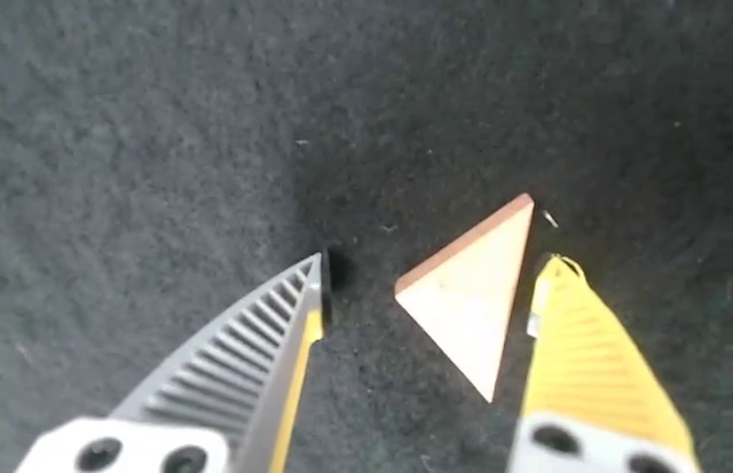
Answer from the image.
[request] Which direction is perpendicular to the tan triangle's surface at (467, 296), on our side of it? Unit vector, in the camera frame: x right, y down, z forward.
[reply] x=-0.01, y=0.41, z=-0.91
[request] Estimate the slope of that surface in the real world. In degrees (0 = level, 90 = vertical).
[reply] 3 degrees
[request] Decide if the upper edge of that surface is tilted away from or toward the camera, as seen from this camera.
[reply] toward the camera
